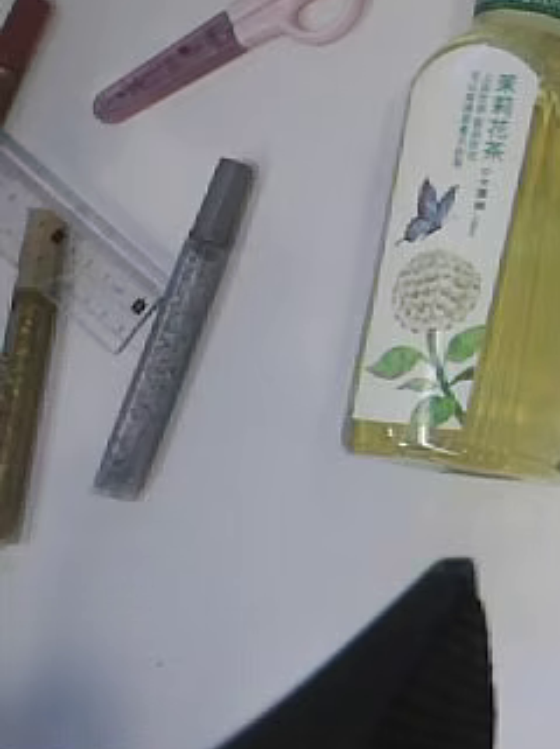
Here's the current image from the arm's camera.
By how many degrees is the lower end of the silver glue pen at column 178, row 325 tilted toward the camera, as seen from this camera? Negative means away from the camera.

0

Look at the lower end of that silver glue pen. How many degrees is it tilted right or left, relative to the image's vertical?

left by 20 degrees

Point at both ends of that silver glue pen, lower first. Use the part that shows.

column 116, row 497 and column 238, row 159

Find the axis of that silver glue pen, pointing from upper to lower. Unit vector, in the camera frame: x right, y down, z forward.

[-0.30, 0.95, 0.02]

